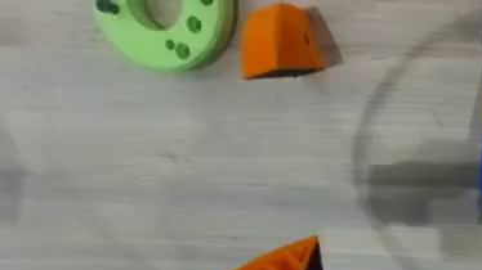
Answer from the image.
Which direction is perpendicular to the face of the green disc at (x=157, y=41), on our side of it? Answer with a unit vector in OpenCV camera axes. [-0.42, 0.14, -0.90]
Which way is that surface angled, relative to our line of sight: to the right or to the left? Left
